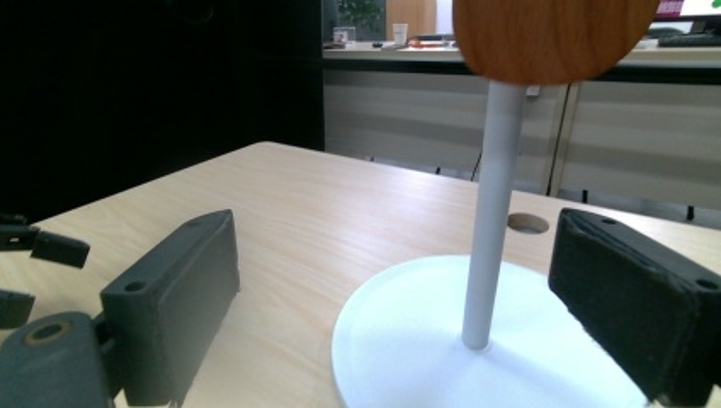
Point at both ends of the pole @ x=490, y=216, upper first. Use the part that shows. x=508, y=82 and x=472, y=349
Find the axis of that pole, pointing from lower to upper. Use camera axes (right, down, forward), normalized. (-0.04, -0.89, -0.45)
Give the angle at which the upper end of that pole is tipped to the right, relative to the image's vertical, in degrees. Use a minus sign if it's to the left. 8
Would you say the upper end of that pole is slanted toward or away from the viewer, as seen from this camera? Toward the viewer.
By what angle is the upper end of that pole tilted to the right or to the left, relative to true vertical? To the right by 2°.
